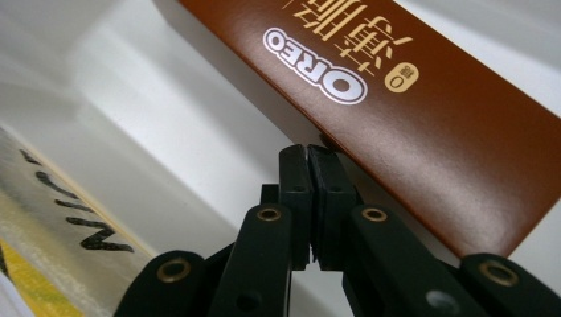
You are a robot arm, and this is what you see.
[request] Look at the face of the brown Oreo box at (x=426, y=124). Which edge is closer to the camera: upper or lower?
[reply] the lower edge
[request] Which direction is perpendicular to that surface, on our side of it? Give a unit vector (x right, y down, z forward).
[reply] [-0.09, -0.24, -0.97]
